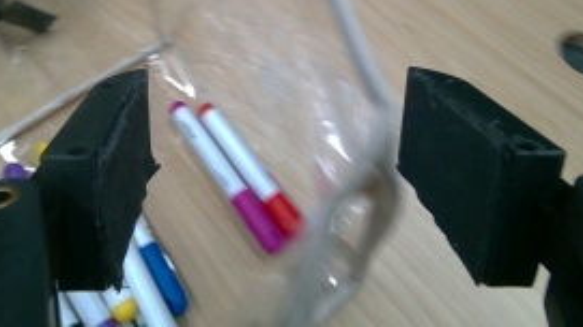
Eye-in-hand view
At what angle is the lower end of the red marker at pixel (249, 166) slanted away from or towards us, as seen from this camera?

19 deg towards us.

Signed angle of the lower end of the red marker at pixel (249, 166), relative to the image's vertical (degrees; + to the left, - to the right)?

-37

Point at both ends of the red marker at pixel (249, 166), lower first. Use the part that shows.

(298, 231) and (202, 105)

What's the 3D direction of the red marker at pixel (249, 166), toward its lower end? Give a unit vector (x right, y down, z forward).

(0.61, 0.74, -0.27)

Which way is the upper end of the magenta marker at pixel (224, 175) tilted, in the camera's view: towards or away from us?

Away from us.

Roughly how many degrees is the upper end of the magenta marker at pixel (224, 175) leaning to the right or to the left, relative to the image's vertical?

36 deg to the left.

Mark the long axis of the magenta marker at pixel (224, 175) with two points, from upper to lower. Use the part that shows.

(172, 103) and (279, 250)

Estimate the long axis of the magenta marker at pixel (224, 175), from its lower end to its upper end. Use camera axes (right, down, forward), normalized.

(-0.62, -0.73, 0.29)

